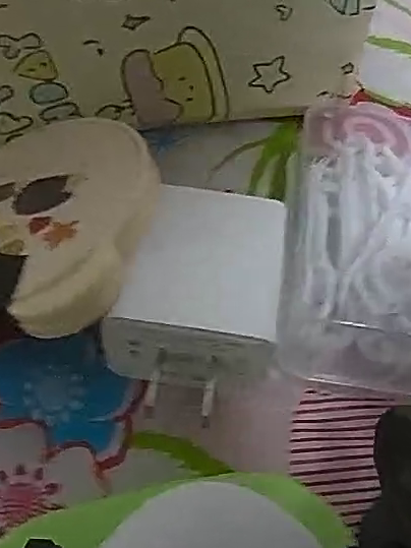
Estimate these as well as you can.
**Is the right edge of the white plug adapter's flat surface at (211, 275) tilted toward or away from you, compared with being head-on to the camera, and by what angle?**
8° away

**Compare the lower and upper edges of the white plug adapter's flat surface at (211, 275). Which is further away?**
upper

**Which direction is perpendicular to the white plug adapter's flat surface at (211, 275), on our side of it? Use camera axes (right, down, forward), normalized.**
[0.10, -0.63, -0.77]

